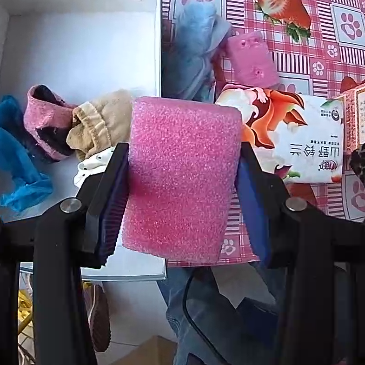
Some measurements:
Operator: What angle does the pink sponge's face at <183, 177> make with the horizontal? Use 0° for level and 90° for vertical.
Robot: 17 degrees.
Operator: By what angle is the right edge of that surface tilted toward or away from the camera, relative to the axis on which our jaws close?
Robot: 1 degree toward.
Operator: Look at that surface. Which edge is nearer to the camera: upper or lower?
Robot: Upper.
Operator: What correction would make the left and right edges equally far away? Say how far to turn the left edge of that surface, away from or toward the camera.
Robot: 0 degrees.
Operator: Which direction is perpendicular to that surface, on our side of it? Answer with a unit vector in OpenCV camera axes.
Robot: x=0.00, y=0.36, z=-0.93
